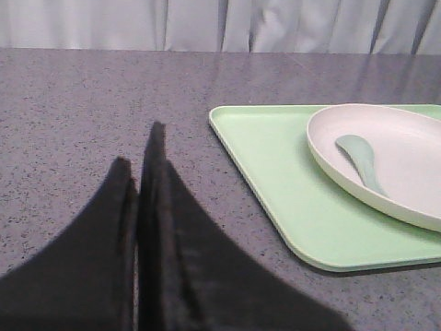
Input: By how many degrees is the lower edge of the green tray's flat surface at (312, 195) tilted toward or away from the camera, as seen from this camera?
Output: 55 degrees toward
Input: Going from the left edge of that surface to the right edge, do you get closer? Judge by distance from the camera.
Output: no
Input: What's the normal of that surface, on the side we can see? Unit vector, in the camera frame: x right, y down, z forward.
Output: x=0.17, y=-0.82, z=-0.54
